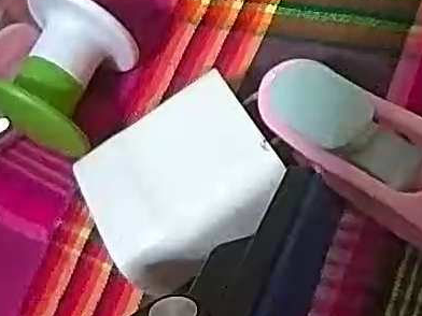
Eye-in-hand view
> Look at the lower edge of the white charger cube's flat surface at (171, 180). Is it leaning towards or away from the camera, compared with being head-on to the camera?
towards
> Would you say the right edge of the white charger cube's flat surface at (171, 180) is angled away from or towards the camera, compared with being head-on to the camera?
towards
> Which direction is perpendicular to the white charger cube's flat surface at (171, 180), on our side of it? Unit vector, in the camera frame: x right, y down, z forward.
(-0.36, -0.45, -0.82)
